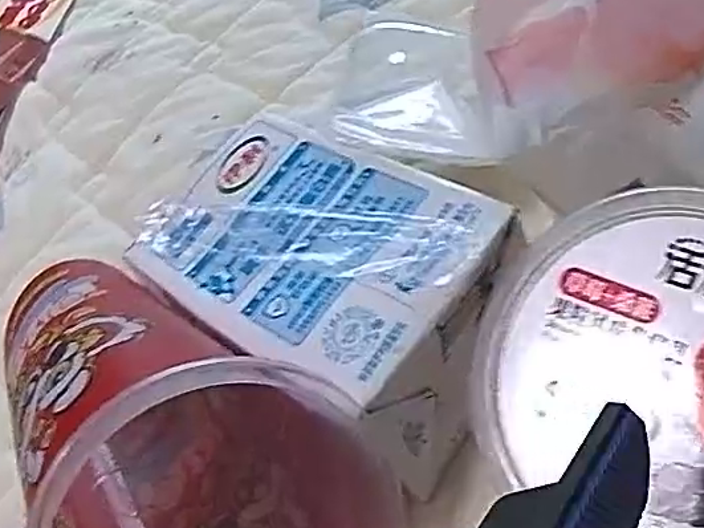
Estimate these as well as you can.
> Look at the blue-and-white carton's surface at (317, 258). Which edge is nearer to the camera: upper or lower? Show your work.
Normal (right, down, forward): x=-0.37, y=-0.64, z=-0.67
Result: Lower.
